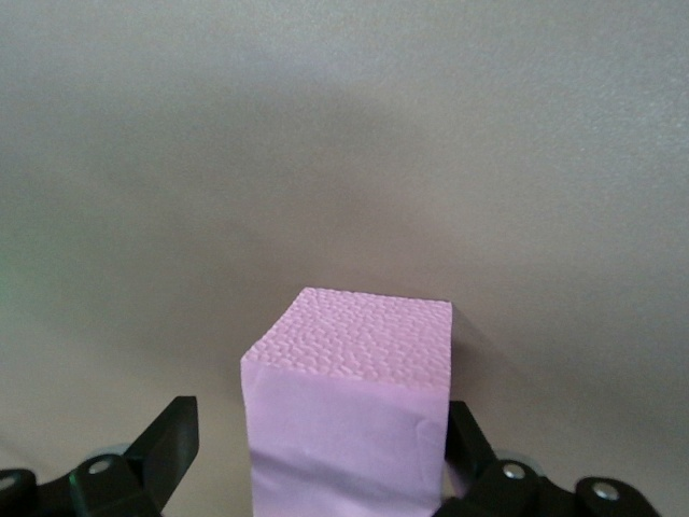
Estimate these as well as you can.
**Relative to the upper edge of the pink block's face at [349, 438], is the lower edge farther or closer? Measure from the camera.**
Farther

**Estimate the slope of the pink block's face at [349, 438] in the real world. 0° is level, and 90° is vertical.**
1°

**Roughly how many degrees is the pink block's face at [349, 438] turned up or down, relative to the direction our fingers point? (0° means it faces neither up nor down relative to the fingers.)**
Down by 13°

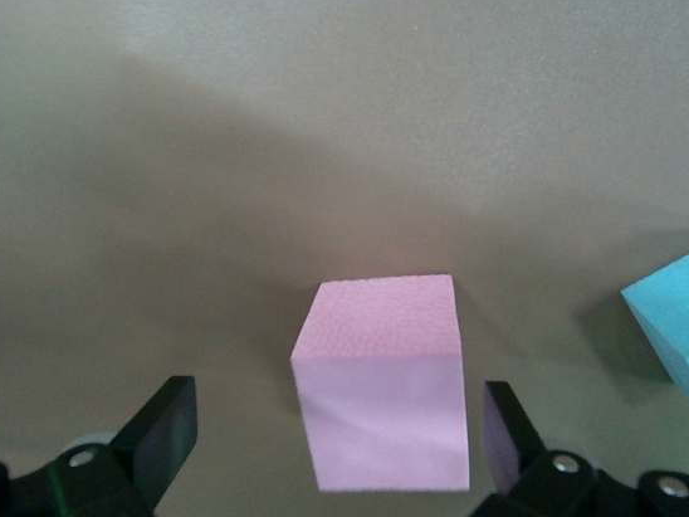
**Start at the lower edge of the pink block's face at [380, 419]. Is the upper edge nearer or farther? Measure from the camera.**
Nearer

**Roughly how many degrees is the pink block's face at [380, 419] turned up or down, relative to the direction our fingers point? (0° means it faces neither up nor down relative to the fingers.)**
Down by 13°

